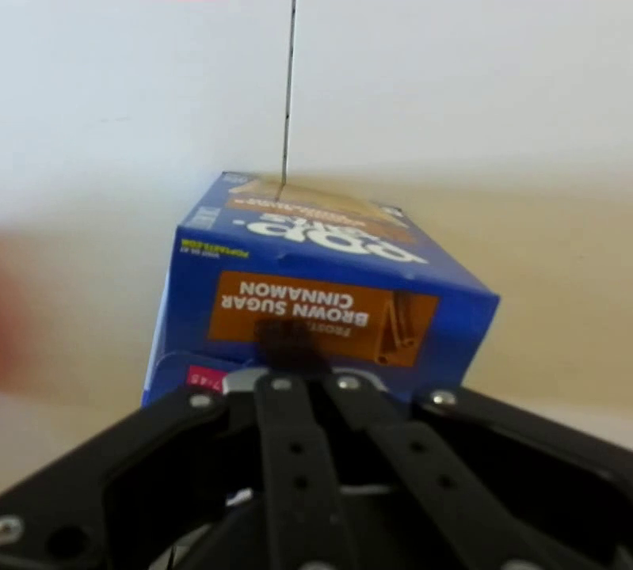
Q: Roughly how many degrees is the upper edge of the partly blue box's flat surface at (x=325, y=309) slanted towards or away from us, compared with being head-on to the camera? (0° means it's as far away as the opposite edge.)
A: towards by 19 degrees
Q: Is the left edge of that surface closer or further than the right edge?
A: closer
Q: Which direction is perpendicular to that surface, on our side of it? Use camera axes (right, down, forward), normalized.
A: x=0.13, y=0.29, z=-0.95
